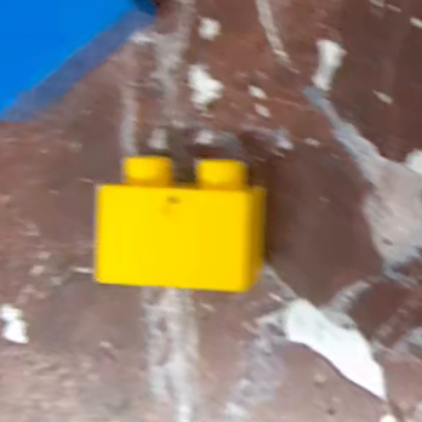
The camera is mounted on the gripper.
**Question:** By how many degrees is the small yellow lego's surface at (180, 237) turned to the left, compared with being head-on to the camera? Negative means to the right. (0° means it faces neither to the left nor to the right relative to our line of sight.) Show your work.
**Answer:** Normal (right, down, forward): x=-0.27, y=0.10, z=-0.96
Result: 18

